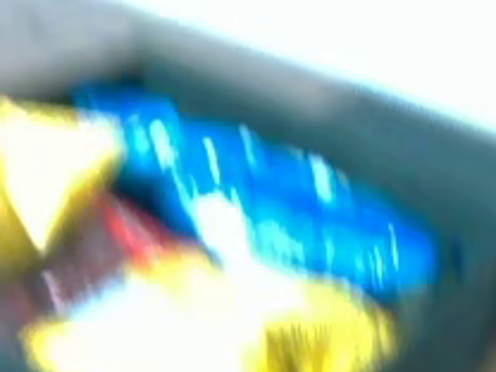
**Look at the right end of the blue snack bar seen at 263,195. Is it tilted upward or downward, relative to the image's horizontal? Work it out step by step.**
Ends: right 437,277; left 71,105
Result: down

